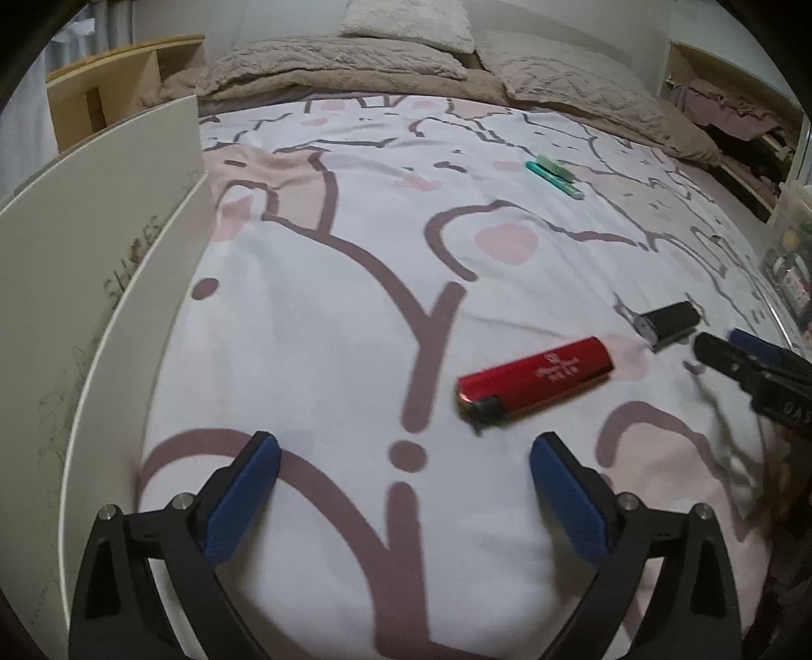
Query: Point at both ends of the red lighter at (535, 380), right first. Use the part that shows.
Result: (608, 349) and (460, 408)
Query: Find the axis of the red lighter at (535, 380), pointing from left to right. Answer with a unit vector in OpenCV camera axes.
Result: x=0.94, y=-0.24, z=0.22
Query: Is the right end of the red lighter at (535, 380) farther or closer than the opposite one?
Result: Farther.
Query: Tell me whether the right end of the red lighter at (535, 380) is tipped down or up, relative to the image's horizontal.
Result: Up.
